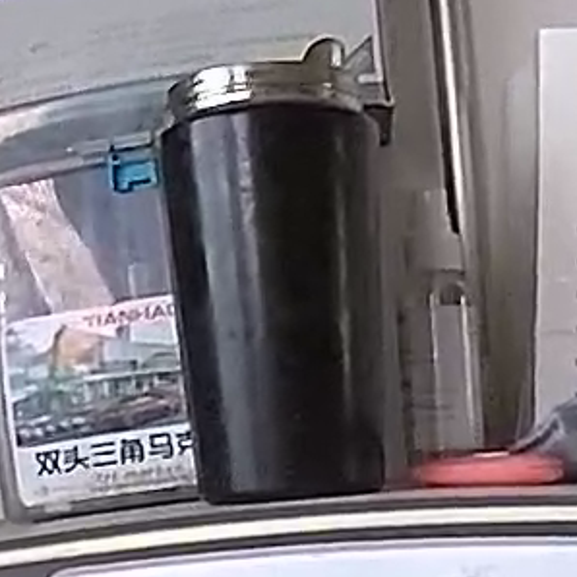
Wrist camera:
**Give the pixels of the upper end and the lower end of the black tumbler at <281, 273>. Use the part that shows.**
<268, 51> and <295, 499>

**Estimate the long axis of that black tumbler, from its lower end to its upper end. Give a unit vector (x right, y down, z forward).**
[-0.06, -0.99, 0.11]

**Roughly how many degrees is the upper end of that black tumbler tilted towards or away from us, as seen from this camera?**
Away by 7°

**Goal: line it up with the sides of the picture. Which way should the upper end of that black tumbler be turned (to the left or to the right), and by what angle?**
Turn it right by 3°

